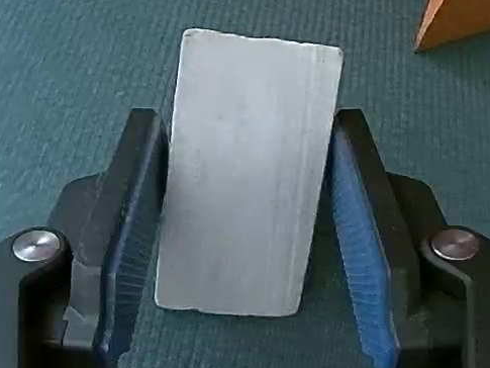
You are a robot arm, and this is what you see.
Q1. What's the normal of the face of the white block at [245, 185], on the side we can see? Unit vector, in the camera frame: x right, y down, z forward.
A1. x=0.06, y=0.40, z=-0.91

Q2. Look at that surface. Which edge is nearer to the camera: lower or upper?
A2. Upper.

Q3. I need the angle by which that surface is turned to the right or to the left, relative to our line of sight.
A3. Right by 4°.

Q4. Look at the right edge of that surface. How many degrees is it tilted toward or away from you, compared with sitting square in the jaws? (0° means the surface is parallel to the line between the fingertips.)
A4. Away by 3°.

